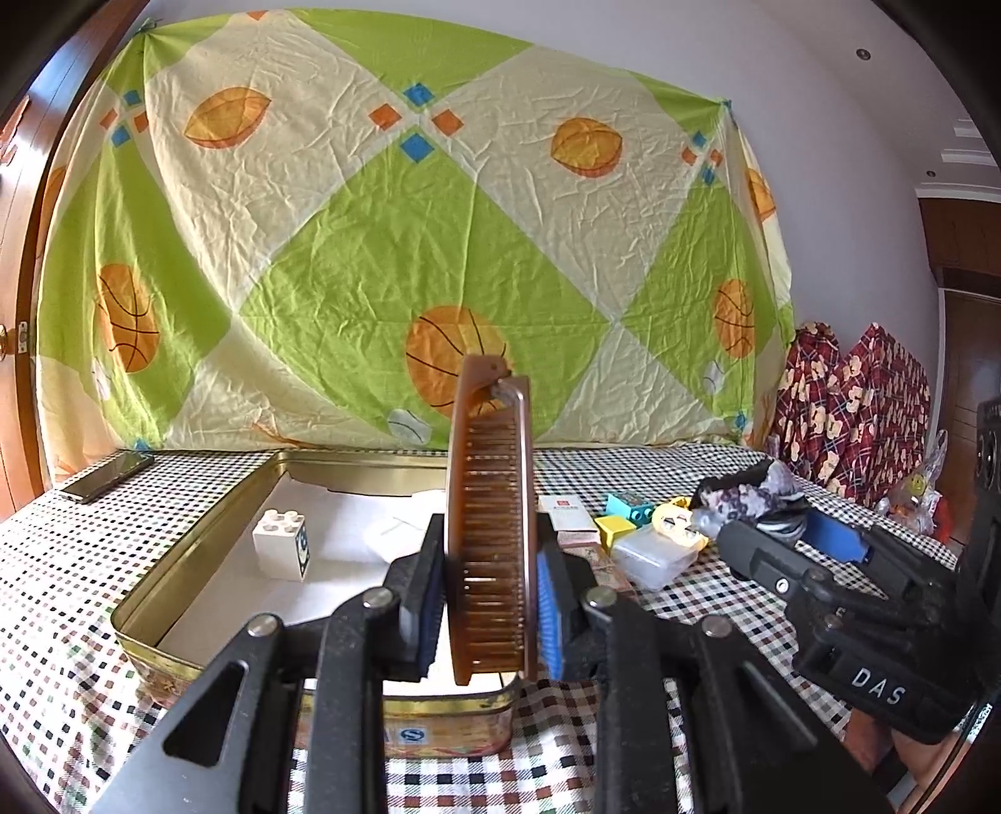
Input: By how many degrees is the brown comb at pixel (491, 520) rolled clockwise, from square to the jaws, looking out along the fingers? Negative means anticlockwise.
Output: -1
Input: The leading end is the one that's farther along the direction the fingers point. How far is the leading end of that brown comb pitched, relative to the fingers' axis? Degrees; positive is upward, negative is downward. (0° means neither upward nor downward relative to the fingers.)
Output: 57
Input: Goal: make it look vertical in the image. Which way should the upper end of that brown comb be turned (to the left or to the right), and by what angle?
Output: turn it right by 1°
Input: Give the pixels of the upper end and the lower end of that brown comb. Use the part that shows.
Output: (489, 354) and (493, 685)
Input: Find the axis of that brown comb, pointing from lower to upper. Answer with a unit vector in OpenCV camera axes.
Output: [-0.02, -0.93, 0.36]
